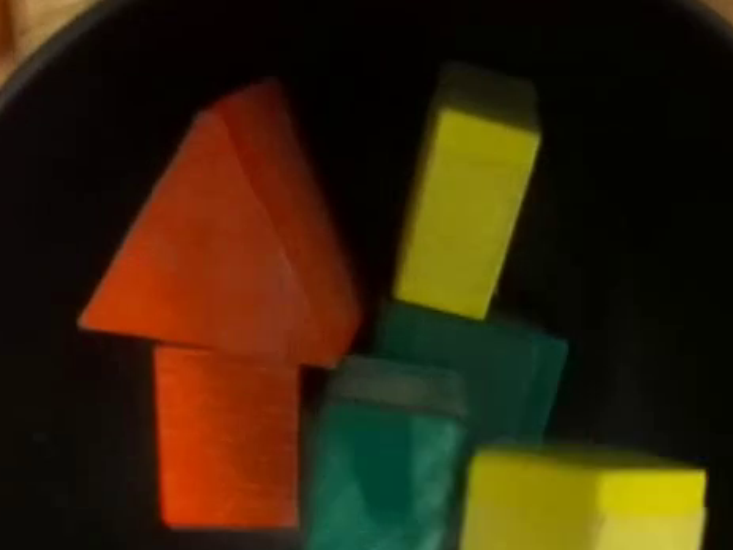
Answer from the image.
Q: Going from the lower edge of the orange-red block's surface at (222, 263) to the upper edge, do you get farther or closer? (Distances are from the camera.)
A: closer
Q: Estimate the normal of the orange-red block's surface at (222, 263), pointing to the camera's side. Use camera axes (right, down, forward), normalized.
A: (0.06, 0.36, -0.93)
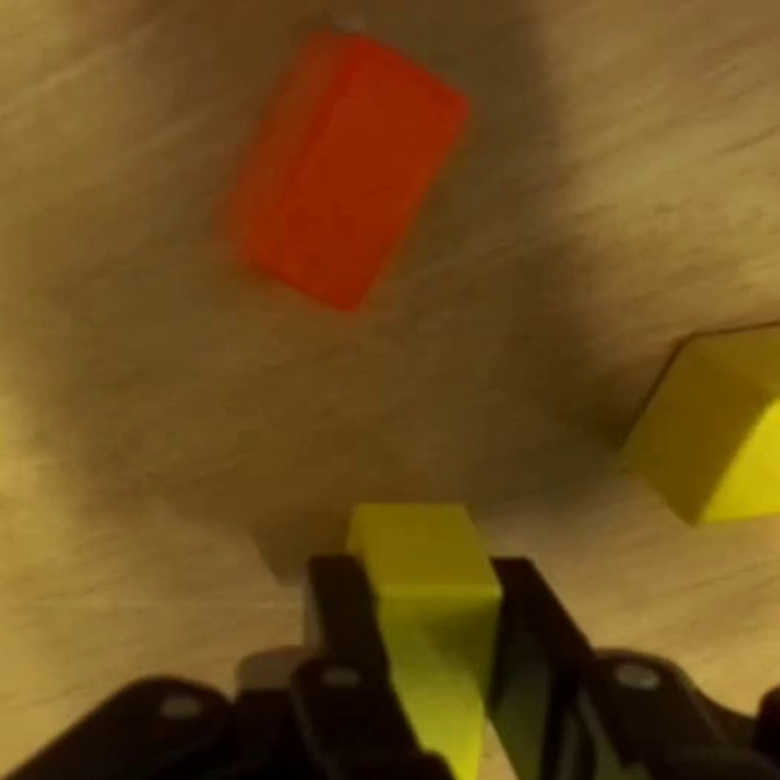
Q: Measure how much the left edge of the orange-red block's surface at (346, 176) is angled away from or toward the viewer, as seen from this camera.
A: toward by 8°
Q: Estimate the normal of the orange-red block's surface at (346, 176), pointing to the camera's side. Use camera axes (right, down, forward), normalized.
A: (0.16, 0.36, -0.92)
